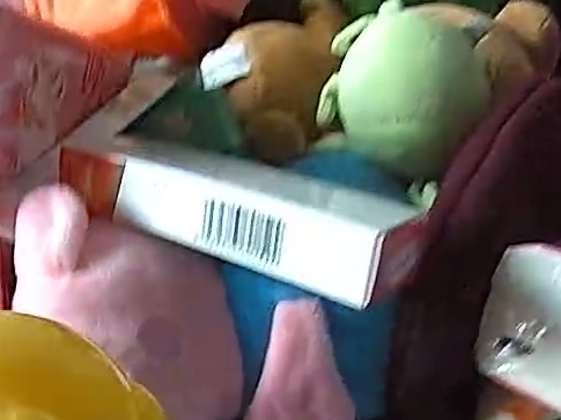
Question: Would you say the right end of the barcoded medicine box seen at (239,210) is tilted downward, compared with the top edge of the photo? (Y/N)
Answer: Y

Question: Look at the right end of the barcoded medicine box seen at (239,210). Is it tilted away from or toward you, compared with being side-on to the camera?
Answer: Toward.

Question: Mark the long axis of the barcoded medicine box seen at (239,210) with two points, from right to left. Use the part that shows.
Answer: (415,271) and (59,157)

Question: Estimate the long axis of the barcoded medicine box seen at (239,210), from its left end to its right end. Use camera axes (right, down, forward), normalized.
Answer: x=0.86, y=0.26, z=-0.45

